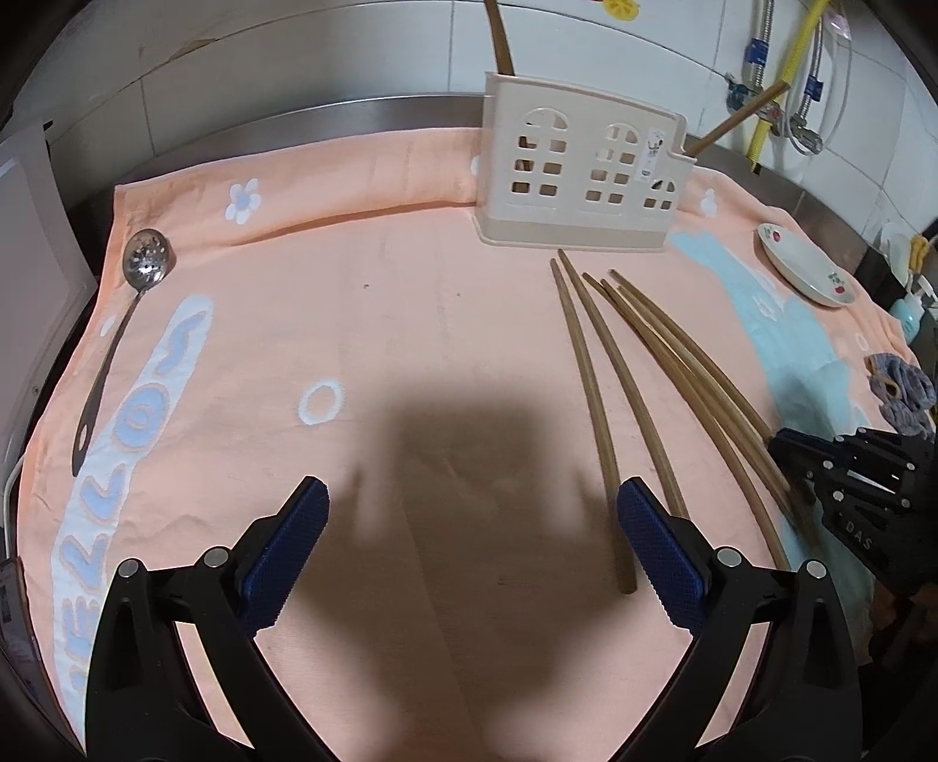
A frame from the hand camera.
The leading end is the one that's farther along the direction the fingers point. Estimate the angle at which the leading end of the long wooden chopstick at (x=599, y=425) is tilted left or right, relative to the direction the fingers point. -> 0°
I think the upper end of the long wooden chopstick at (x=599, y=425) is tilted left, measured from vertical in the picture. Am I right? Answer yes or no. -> yes
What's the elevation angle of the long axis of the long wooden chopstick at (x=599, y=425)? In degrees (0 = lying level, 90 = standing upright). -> 1°
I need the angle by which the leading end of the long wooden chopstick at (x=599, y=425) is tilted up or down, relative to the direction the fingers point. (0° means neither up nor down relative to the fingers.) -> 36° up
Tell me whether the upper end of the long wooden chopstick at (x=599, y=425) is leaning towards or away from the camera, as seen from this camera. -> away
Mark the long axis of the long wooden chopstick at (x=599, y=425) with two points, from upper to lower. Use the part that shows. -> (x=553, y=258) and (x=626, y=594)
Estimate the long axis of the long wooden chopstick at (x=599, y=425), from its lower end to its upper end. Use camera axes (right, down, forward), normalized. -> x=0.00, y=-0.79, z=0.61
